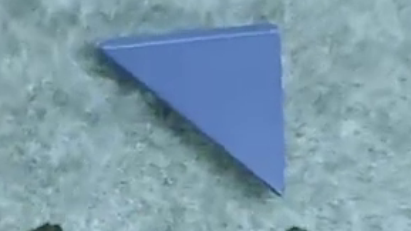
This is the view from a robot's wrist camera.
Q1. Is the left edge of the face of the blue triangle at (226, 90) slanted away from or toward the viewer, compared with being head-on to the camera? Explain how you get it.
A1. Normal (right, down, forward): [0.21, 0.22, -0.95]
Result: Toward.

